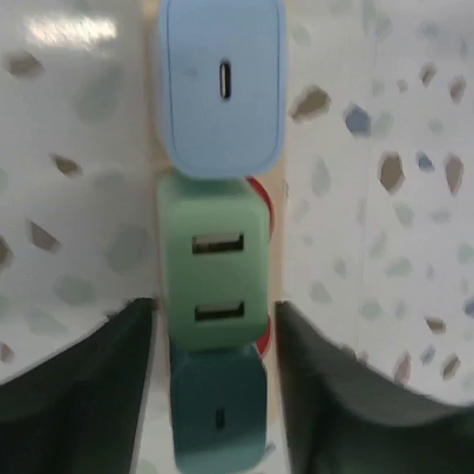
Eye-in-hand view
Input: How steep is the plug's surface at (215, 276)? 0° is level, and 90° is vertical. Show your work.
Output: Normal (right, down, forward): x=0.19, y=0.30, z=-0.93
Up: x=0.37, y=0.30, z=-0.88
Result: 11°
